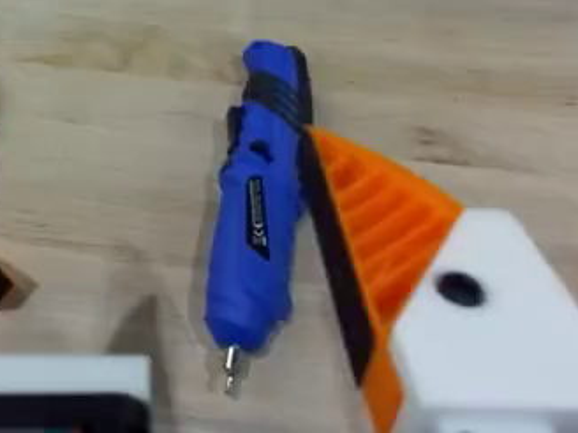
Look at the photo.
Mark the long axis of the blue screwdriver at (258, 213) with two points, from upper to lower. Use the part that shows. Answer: (281, 42) and (232, 395)
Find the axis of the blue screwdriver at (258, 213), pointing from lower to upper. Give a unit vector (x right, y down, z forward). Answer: (0.12, -0.92, 0.37)
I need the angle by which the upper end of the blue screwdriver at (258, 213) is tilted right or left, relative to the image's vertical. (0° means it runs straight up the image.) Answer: 8 deg right.
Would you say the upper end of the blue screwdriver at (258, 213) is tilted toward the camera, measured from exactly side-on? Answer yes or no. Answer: No.
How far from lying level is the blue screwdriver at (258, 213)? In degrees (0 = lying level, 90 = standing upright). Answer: 1 deg.
